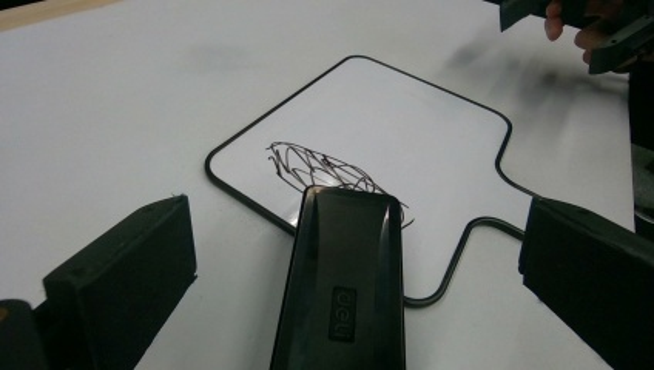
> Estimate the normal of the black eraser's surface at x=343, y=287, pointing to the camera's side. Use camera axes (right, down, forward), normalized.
x=0.13, y=-0.62, z=-0.77
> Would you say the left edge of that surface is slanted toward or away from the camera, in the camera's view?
Toward
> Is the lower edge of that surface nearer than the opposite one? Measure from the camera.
Yes
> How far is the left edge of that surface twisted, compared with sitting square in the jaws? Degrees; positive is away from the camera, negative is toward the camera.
-7
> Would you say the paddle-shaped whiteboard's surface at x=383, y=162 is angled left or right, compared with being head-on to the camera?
Right
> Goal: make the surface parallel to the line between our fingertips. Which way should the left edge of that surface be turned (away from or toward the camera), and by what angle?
Turn it away from the camera by 6°
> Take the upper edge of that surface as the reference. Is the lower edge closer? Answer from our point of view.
Yes
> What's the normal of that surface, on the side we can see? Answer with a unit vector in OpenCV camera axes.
x=0.11, y=-0.66, z=-0.74
